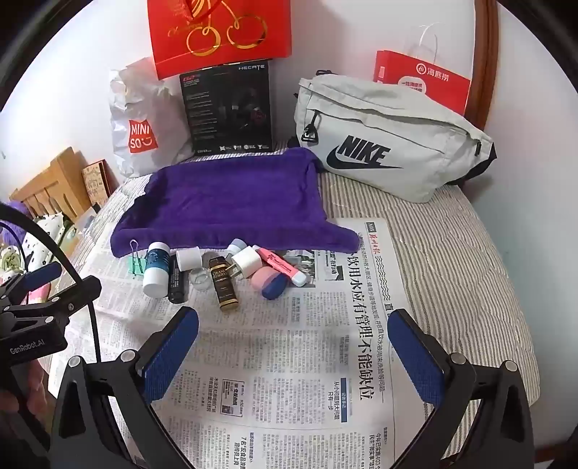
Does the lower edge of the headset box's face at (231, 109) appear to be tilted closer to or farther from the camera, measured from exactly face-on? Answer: Farther from the camera.
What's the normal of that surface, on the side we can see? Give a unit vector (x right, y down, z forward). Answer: (-0.06, 0.74, -0.67)
